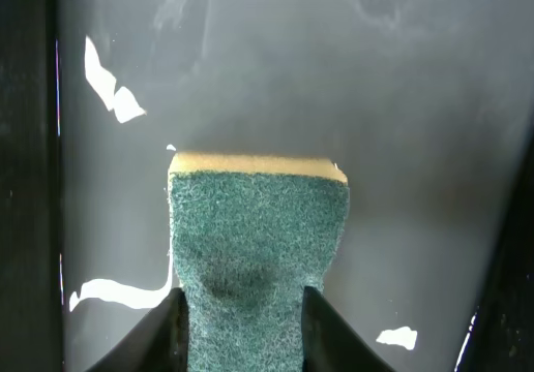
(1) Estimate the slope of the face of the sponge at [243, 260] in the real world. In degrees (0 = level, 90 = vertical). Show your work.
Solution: Normal (right, down, forward): (0.08, 0.25, -0.96)
Up: (0.08, 0.24, -0.97)
Result: 1 degree
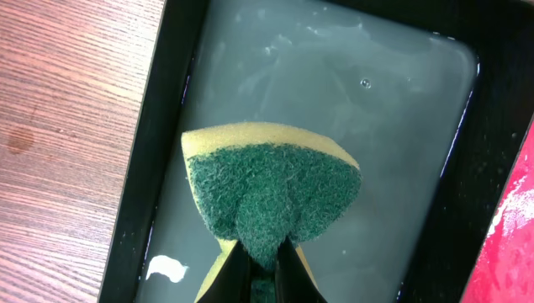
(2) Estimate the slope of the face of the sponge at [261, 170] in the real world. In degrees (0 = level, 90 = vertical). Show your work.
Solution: Normal (right, down, forward): (0.15, 0.22, -0.96)
Up: (-0.02, 0.10, -0.99)
Result: 12 degrees
